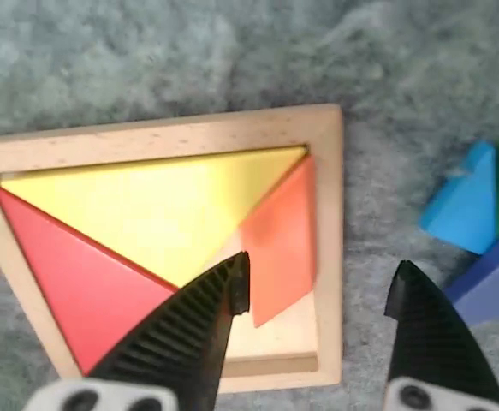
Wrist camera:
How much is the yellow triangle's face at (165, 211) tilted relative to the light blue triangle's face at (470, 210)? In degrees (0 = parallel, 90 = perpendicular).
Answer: 5°.
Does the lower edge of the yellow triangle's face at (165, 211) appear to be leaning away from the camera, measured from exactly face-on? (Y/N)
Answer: Y
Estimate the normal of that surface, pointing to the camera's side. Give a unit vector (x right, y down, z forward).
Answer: (-0.06, 0.47, -0.88)
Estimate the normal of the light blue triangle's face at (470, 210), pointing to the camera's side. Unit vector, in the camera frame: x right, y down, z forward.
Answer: (0.01, 0.45, -0.89)
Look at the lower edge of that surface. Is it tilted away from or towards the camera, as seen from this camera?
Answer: Away.
